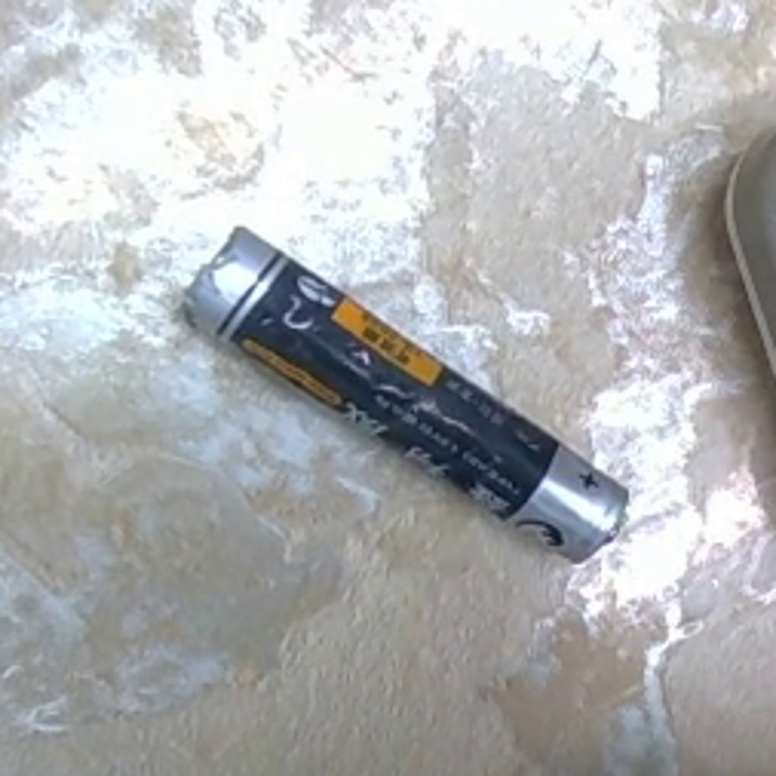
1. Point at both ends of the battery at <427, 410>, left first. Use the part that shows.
<206, 265> and <615, 534>
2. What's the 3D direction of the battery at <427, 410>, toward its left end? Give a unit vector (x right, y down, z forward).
x=-0.82, y=-0.56, z=-0.09
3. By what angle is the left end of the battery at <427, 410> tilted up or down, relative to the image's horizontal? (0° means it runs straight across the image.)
up by 33°
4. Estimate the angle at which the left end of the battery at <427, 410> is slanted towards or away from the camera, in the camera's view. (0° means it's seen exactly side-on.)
towards the camera by 7°
